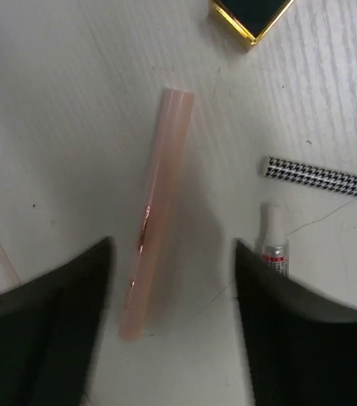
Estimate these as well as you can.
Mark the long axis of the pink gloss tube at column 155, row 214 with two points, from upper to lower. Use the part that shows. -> column 180, row 90 and column 130, row 341
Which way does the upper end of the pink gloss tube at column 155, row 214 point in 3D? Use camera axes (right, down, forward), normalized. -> [0.20, -0.93, -0.30]
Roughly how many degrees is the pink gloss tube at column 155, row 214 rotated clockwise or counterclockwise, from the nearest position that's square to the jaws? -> 14 deg clockwise.
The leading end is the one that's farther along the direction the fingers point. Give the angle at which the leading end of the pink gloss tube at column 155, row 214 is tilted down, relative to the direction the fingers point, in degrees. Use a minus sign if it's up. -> -58
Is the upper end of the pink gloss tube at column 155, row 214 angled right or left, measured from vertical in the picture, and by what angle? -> 11 deg right.
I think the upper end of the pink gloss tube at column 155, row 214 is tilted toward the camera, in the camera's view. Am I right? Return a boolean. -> True
